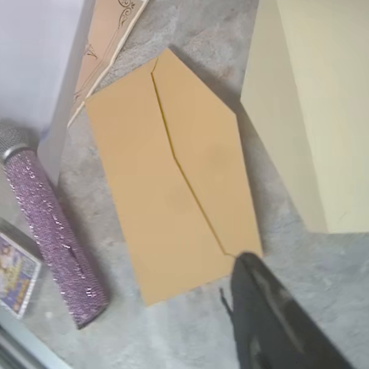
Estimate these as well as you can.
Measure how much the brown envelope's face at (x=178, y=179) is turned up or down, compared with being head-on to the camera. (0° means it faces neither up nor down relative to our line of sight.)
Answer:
6 deg up
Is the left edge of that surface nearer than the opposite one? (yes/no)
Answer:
no
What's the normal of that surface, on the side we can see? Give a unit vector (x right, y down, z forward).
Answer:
(-0.33, -0.08, -0.94)
